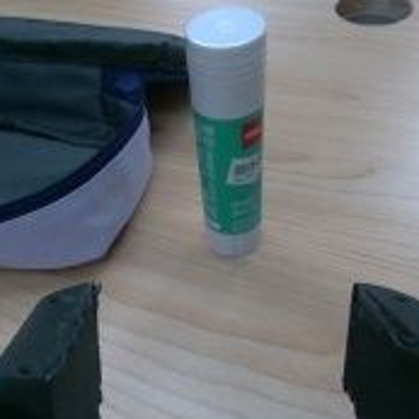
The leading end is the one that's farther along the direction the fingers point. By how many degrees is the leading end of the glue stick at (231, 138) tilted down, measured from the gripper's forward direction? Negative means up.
56
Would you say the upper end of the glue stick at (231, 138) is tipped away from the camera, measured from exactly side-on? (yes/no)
no
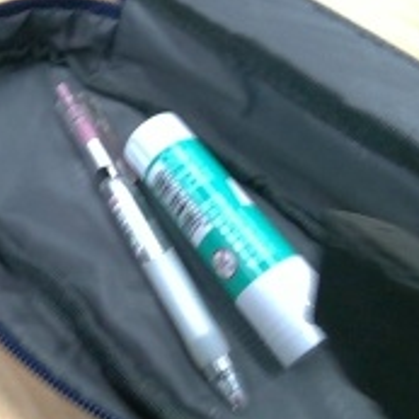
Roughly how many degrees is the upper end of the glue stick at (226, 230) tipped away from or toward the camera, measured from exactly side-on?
away by 19°
